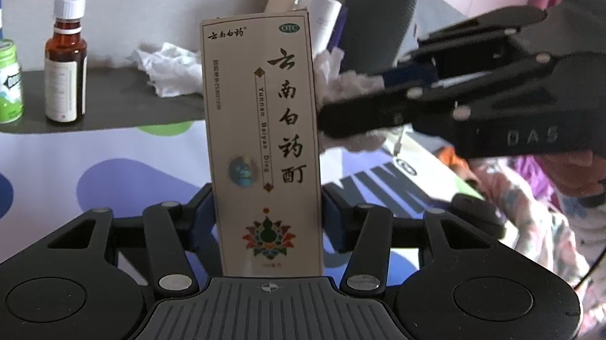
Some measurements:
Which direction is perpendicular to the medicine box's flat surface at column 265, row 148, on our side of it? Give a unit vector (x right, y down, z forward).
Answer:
[-0.01, 0.18, -0.98]
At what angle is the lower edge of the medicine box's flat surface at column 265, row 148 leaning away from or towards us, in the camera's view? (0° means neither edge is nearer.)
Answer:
6 deg away from us
